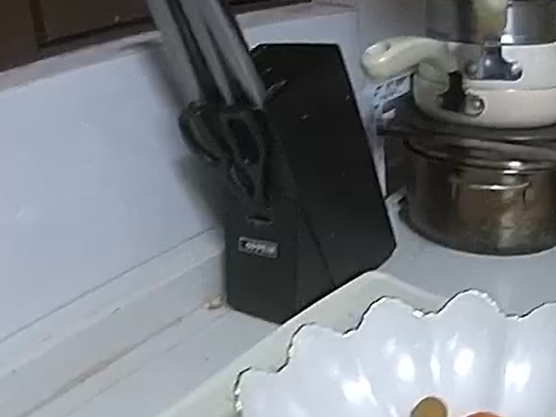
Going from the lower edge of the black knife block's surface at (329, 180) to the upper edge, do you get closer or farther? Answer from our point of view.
Closer
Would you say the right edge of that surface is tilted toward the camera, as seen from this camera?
No
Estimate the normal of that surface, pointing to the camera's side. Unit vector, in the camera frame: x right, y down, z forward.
(0.75, 0.16, -0.64)
